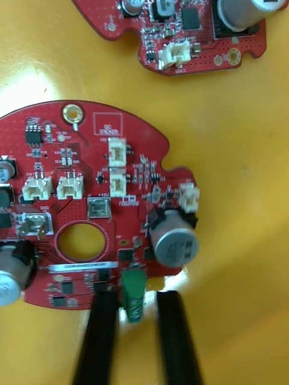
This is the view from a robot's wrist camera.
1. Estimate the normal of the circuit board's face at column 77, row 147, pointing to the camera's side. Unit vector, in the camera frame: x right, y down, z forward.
x=0.11, y=0.42, z=-0.90
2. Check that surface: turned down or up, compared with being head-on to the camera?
down
